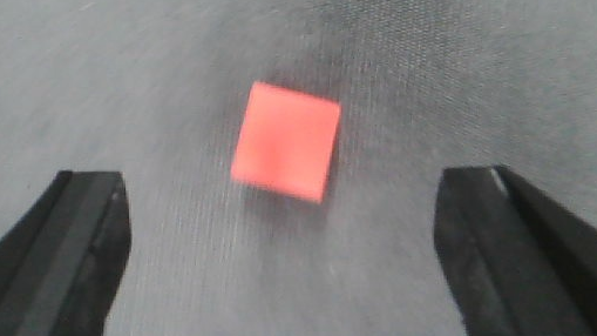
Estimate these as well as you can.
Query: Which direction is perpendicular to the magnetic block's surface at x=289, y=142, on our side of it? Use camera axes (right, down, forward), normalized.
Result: x=-0.10, y=0.02, z=-0.99
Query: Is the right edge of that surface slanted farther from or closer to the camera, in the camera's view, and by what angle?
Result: closer by 7 degrees
